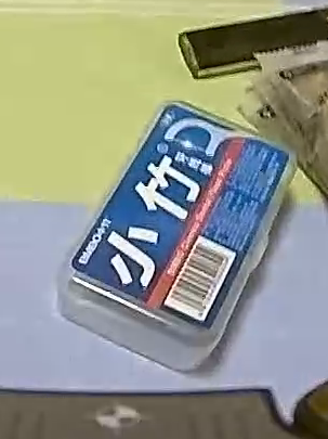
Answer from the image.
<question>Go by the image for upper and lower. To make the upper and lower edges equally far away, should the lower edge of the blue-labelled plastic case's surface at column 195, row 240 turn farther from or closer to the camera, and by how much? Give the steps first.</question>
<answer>Normal (right, down, forward): x=0.13, y=-0.47, z=-0.87
Result: Turn it farther from the camera by 27°.</answer>
